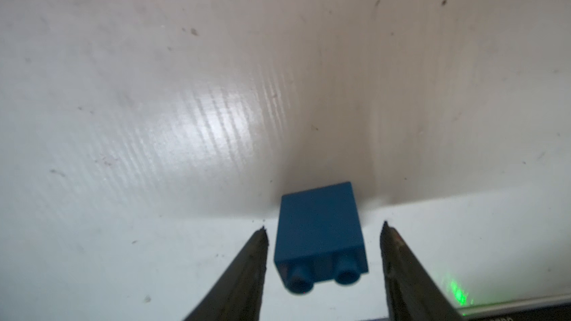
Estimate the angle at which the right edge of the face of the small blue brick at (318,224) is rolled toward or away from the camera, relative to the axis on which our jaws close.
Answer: toward the camera by 7°
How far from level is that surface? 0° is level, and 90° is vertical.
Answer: 90°
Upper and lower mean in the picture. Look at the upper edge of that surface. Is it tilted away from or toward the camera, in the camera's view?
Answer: away from the camera
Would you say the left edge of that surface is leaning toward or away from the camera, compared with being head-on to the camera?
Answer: away from the camera
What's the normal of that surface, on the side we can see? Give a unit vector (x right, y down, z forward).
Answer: (-0.20, -0.81, -0.56)
